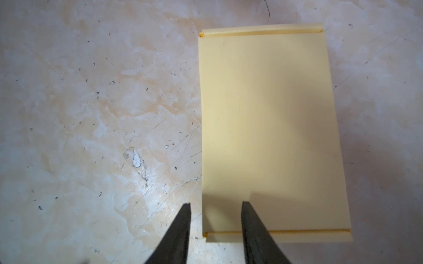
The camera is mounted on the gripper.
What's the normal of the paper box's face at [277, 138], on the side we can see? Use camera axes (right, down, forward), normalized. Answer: x=-0.03, y=-0.12, z=-0.99
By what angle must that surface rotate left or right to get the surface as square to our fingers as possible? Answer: turn it 2 deg right
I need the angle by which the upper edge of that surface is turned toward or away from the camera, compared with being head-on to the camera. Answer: 5 deg away from the camera
